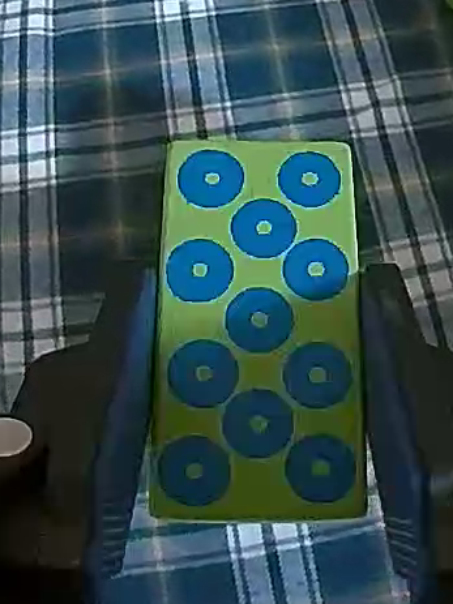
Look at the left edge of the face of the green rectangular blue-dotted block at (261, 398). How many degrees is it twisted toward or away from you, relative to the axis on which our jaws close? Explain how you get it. Normal (right, down, forward): [-0.02, -0.22, -0.97]
Line between the fingertips: [1.00, 0.01, -0.02]
Result: 1° away
